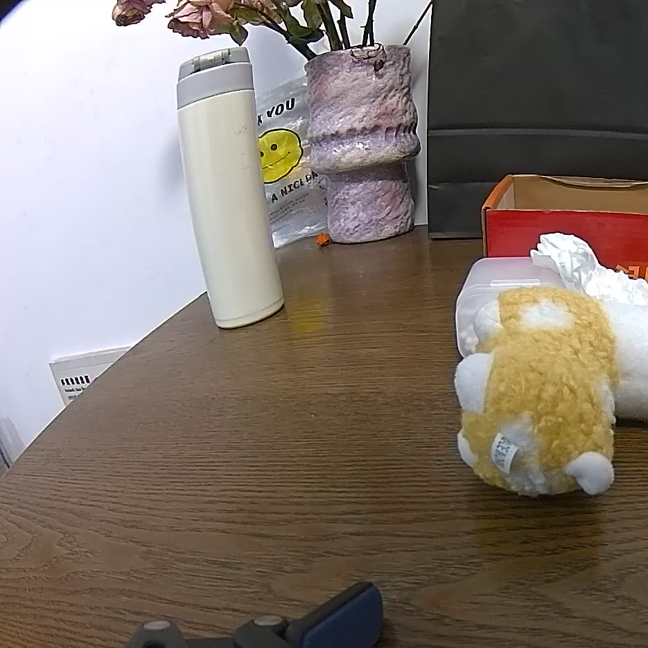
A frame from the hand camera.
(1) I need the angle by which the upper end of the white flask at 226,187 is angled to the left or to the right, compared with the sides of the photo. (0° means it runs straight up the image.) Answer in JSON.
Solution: {"direction": "left", "degrees": 8}
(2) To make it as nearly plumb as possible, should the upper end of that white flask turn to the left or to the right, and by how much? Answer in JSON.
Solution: {"turn": "none", "degrees": 0}
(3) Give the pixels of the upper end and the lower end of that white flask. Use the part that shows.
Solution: 214,51 and 253,324
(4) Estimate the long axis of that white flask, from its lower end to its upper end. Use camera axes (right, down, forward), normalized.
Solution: x=-0.20, y=-0.91, z=-0.36
